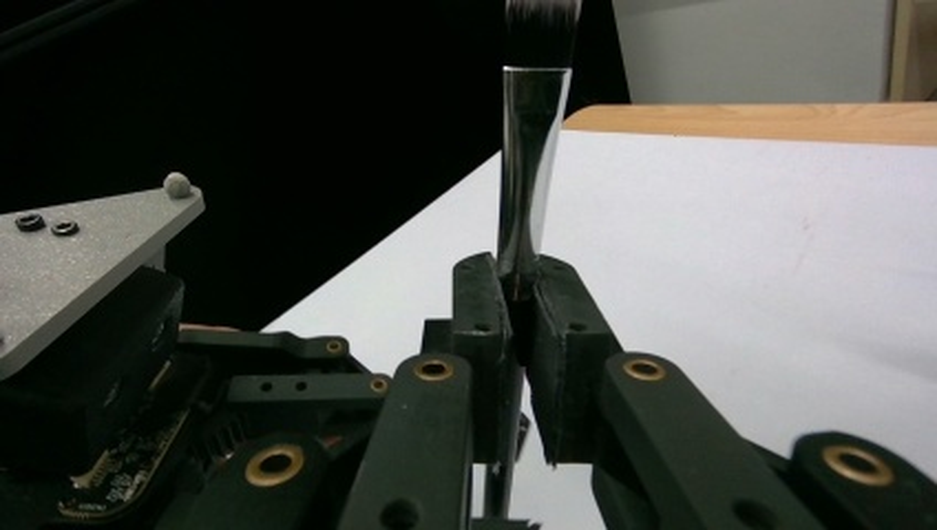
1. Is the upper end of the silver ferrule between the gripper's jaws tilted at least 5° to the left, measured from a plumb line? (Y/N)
N
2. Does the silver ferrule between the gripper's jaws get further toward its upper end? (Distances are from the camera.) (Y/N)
N
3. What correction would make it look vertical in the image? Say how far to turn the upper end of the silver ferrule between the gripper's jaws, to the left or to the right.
turn it to the left by 5°
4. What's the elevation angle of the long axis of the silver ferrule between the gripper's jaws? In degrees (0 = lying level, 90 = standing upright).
65°
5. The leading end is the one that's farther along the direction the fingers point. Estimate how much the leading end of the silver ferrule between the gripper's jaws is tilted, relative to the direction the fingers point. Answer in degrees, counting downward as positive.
75
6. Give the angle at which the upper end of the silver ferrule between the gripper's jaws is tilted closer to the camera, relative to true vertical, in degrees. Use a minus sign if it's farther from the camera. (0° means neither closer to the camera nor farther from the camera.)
-1
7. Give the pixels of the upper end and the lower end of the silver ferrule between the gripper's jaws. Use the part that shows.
(538, 67) and (516, 299)
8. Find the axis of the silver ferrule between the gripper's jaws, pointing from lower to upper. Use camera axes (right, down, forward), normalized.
(0.03, -0.84, -0.54)
